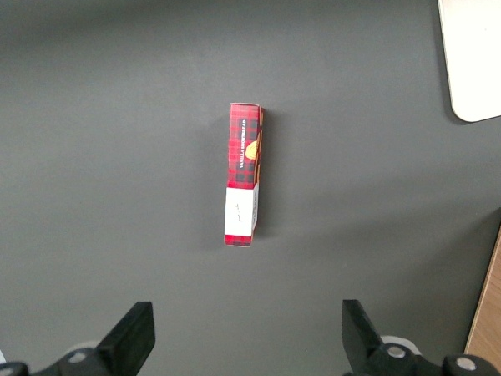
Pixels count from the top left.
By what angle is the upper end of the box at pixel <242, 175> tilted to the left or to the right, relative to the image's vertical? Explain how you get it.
Ends: upper <245, 103>; lower <239, 245>
Result: to the right by 2 degrees
